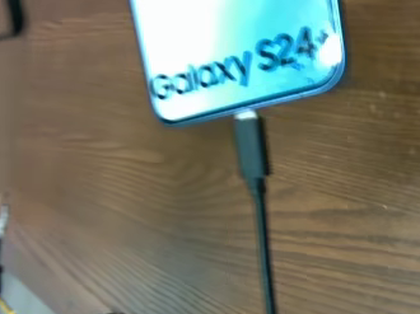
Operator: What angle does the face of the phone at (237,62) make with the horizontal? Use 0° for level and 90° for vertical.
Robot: 18°
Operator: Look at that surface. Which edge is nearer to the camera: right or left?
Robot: right
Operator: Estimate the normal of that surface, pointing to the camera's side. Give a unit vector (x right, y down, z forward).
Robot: (-0.61, 0.07, -0.79)
